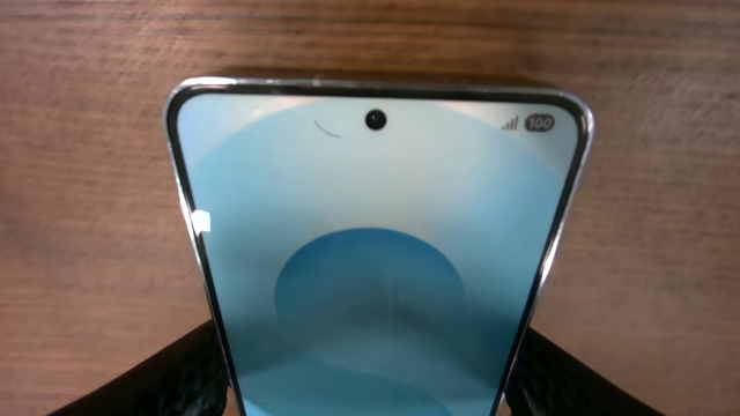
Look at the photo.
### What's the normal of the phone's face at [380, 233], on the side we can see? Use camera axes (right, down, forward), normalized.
(-0.02, 0.47, -0.88)

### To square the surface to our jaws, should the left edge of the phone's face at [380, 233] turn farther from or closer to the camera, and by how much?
Turn it closer to the camera by 1 degree

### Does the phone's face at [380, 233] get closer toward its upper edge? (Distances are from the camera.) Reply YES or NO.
YES

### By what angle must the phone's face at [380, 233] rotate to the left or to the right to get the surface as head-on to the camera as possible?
0 degrees

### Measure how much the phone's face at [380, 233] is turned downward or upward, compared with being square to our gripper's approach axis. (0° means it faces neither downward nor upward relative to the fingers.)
Downward by 2 degrees

